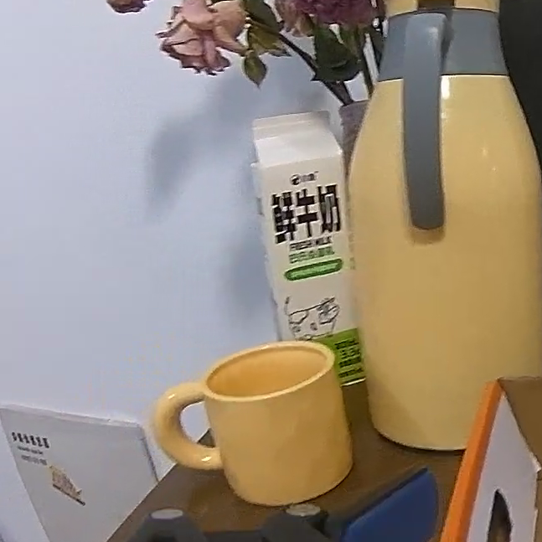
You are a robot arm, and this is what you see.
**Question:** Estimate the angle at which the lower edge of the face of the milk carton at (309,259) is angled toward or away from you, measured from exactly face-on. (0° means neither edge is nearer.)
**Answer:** Away from me by 9 degrees.

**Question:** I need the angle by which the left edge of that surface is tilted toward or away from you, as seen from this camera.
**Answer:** Toward me by 7 degrees.

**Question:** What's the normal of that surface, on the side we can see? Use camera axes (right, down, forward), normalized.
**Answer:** x=0.06, y=0.18, z=-0.98

